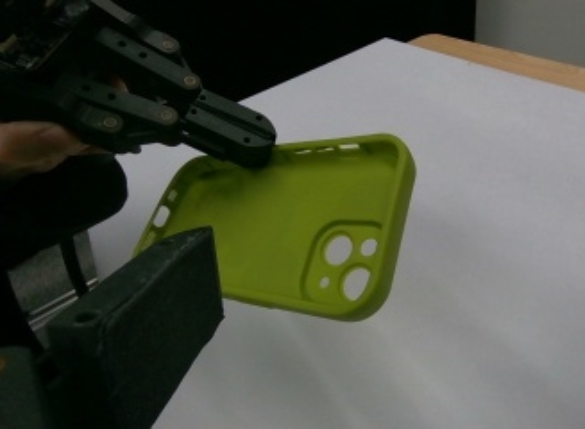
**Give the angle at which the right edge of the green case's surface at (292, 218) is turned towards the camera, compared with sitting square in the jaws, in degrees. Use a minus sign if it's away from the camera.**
28

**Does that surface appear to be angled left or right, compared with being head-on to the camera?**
Left

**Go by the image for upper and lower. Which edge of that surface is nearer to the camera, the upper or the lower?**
Lower

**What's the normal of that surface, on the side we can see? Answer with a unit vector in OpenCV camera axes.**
[-0.60, -0.44, -0.67]

